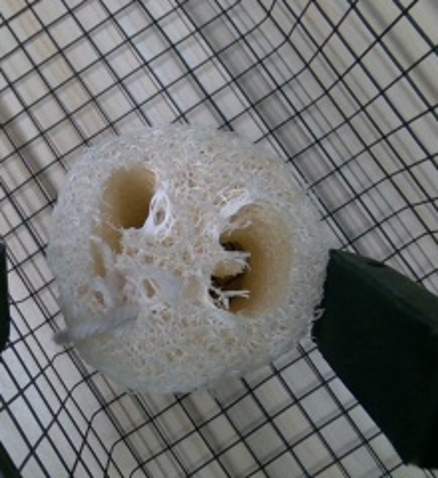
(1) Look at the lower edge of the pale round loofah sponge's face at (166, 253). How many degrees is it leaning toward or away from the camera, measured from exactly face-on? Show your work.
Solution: Normal (right, down, forward): (0.18, -0.13, -0.98)
Result: toward by 5 degrees
